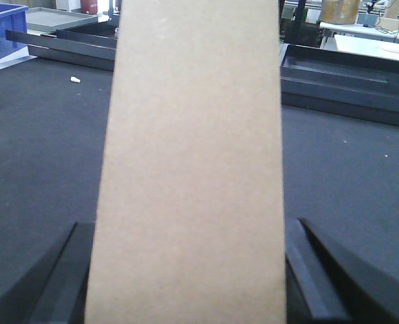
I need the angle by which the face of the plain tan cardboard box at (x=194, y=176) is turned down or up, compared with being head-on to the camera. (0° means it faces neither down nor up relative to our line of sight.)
9° up

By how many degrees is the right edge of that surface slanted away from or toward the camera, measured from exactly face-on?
2° away

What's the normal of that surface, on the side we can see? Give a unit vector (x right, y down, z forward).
x=0.05, y=-0.20, z=-0.98

